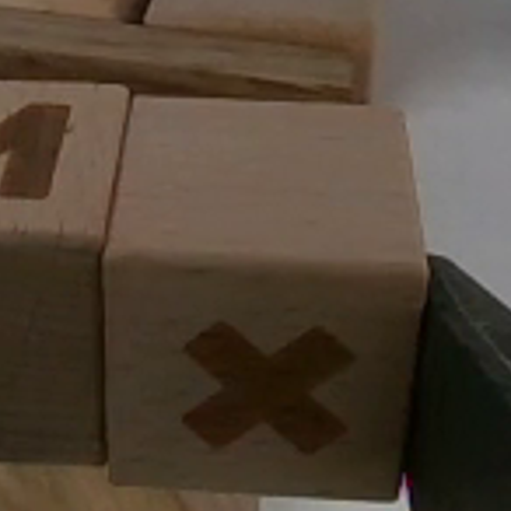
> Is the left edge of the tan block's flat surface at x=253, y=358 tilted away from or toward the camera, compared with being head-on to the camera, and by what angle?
2 degrees away
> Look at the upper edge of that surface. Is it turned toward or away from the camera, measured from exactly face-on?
toward
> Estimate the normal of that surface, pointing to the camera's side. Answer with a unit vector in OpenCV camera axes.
x=-0.02, y=0.53, z=-0.85
